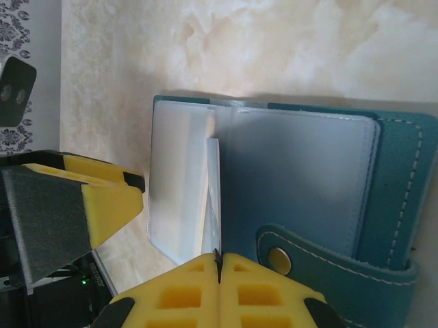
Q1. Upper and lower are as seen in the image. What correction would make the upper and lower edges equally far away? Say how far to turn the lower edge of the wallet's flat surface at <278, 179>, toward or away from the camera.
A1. Turn it toward the camera by 6 degrees

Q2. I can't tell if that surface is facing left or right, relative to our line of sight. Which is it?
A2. Left

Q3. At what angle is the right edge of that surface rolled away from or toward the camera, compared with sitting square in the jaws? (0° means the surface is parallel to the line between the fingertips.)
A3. Toward the camera by 48 degrees

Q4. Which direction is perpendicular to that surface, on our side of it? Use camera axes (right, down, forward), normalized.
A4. [-0.74, 0.05, -0.67]

